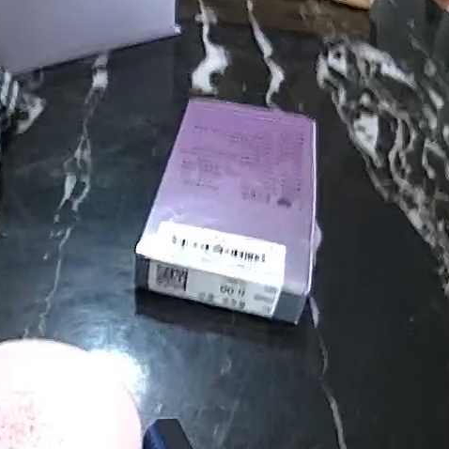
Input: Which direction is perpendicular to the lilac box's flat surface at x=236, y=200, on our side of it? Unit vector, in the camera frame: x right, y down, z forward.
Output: (0.14, -0.73, -0.67)
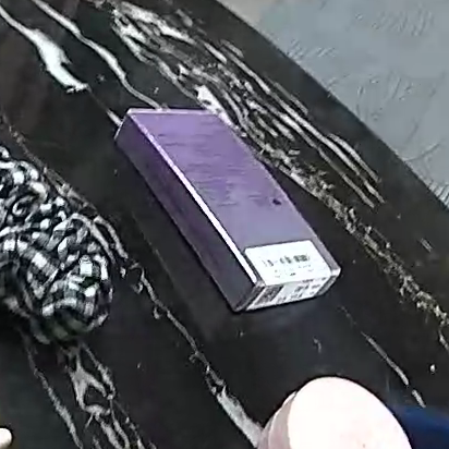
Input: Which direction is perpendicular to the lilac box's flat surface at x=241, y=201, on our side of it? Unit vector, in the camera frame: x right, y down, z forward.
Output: (0.48, -0.70, -0.54)
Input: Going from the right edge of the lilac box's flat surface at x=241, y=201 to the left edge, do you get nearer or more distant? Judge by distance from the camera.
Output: nearer
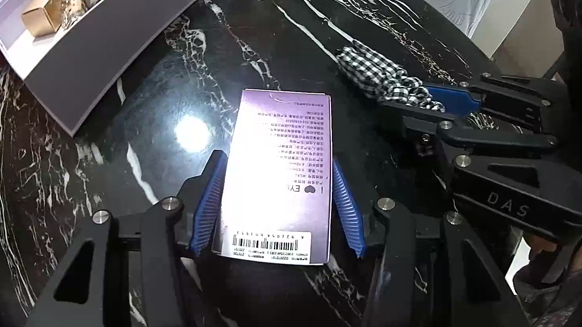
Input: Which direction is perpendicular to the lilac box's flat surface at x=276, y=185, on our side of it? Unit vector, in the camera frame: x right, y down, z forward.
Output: (0.06, -0.31, -0.95)
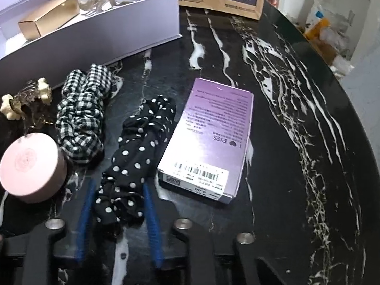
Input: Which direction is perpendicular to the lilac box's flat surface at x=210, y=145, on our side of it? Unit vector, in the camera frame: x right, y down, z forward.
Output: (0.11, -0.53, -0.84)
